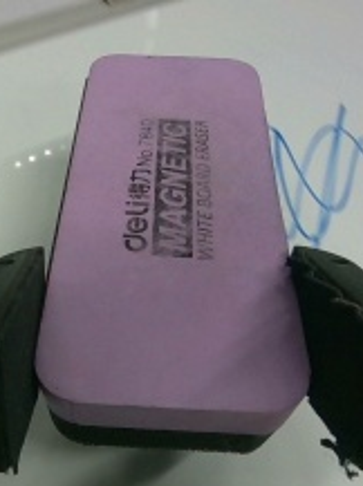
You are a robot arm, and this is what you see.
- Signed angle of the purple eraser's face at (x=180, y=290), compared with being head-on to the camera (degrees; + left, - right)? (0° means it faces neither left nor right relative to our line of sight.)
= -10
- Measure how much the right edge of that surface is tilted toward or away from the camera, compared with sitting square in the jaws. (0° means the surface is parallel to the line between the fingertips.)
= 3° away from the camera
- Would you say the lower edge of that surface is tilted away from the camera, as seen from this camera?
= no
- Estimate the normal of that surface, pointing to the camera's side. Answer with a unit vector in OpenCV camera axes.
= (0.15, -0.57, -0.81)
